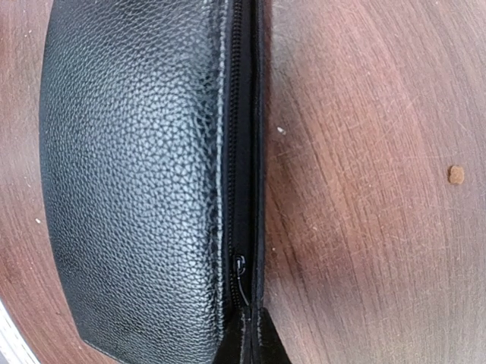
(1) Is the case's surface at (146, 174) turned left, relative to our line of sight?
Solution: Yes
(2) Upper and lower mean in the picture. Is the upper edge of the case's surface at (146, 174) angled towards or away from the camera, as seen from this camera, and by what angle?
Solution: 9° towards
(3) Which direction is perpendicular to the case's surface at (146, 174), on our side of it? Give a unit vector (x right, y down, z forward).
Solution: (-0.25, 0.15, -0.96)
